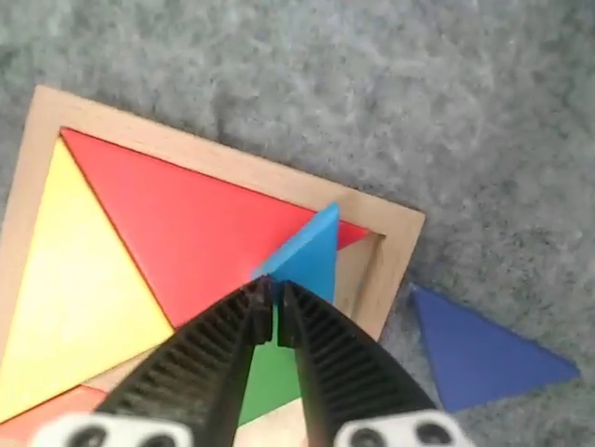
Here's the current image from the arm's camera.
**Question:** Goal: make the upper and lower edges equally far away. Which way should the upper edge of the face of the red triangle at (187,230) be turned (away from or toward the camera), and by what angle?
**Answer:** Turn it away from the camera by 11°

